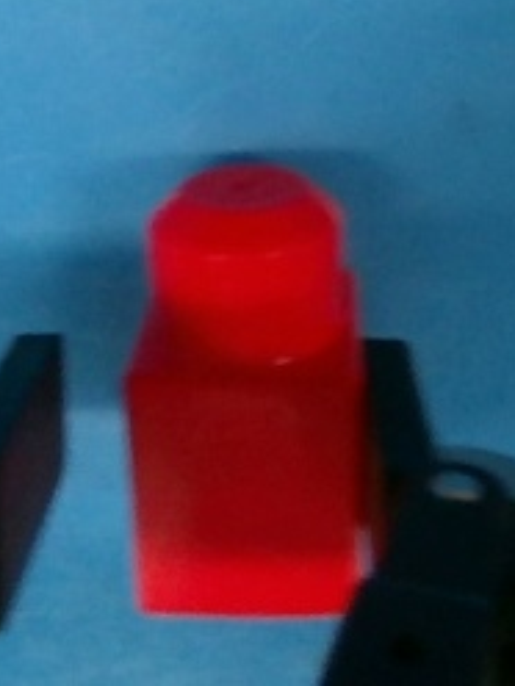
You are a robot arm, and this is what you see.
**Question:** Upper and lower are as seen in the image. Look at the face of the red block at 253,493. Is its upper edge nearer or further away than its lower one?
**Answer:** Nearer

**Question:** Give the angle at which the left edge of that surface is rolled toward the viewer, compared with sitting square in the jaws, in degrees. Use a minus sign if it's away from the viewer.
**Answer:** -5

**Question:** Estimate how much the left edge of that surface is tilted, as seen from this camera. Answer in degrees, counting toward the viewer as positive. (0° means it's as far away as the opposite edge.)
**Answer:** -7

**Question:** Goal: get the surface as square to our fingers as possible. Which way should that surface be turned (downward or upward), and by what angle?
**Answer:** Turn it up by 5 degrees

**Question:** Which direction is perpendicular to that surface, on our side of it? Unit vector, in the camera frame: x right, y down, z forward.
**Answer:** x=-0.10, y=0.44, z=-0.89

